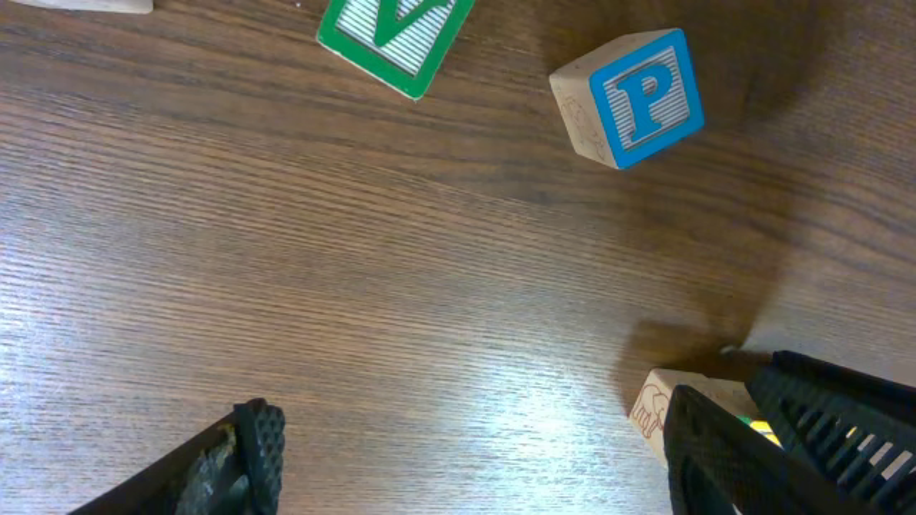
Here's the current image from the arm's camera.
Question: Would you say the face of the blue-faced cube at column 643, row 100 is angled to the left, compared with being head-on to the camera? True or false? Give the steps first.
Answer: Normal (right, down, forward): [0.17, 0.37, -0.91]
Result: False.

